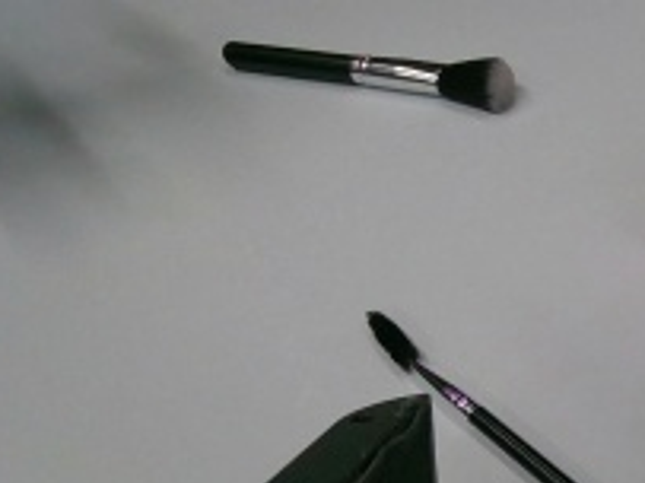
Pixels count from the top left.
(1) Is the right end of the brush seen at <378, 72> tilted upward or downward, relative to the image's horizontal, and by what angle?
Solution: down by 6°
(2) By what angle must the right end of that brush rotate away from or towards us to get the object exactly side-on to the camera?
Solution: turn it away from us by 40°
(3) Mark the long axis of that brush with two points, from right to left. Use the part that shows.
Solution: <513, 87> and <223, 55>
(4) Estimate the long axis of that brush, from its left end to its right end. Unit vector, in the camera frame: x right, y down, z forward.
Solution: (0.74, 0.13, -0.66)
